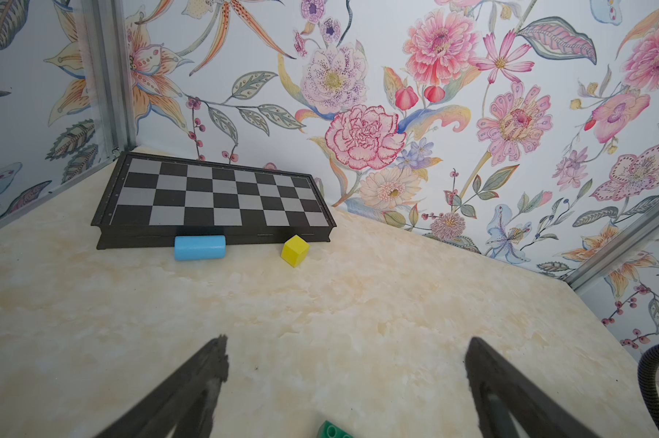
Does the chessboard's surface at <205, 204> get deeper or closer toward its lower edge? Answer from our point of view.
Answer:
closer
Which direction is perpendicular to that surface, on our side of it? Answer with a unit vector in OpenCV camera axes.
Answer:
(0.32, -0.75, -0.58)
